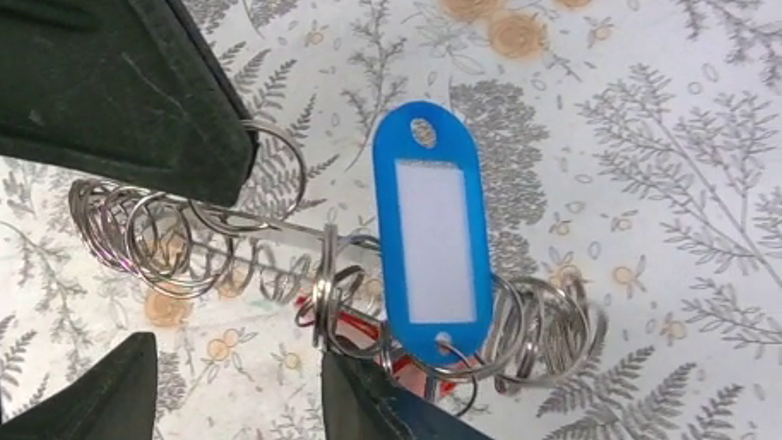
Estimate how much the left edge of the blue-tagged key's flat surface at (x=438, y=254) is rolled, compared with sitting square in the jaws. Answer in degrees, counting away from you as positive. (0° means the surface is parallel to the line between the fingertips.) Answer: -2
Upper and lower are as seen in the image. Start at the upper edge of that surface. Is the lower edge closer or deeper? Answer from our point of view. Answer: Closer.
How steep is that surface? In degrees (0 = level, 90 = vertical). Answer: 19°.
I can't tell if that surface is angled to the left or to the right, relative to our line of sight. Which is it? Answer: Right.
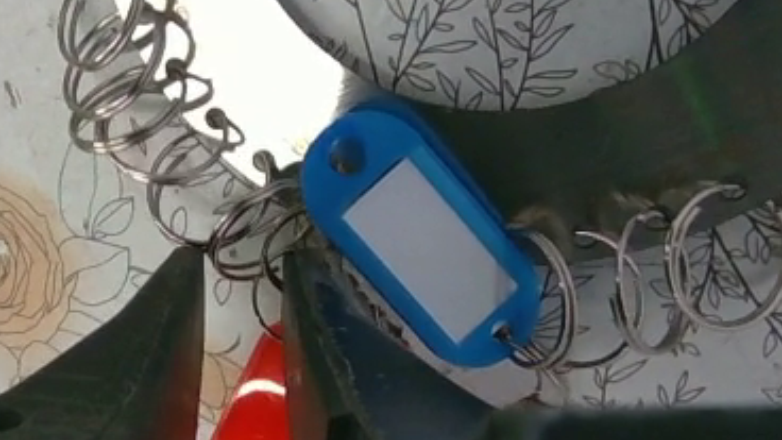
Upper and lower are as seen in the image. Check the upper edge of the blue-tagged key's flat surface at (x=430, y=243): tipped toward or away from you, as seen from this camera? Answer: Toward.
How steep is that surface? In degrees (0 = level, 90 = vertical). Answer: 10°.
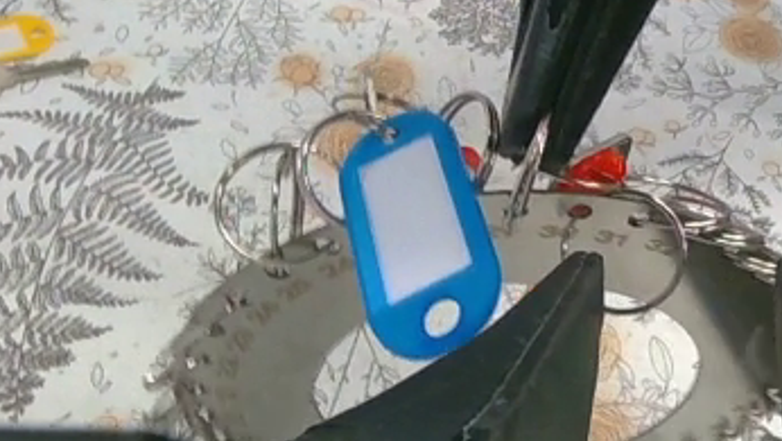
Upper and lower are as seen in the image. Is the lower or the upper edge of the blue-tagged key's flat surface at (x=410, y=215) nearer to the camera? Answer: Lower.
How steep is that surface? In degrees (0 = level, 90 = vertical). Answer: 23°.
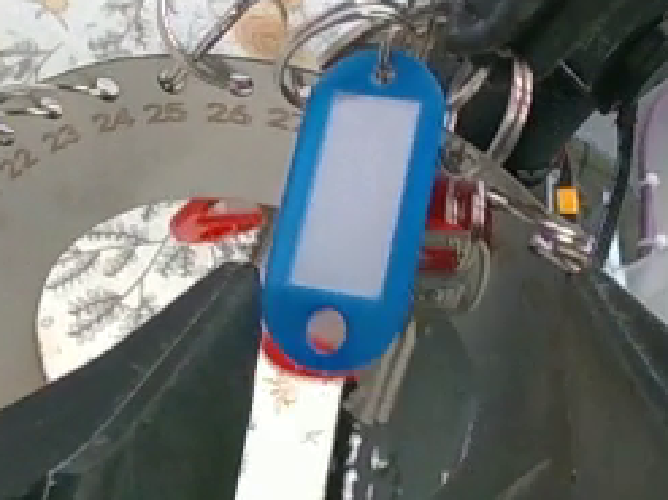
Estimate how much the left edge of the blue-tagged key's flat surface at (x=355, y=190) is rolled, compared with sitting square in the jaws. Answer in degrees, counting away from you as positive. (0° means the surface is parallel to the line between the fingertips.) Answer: 7
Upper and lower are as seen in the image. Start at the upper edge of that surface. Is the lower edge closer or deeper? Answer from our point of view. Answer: Closer.
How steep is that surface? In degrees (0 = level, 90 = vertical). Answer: 47°.
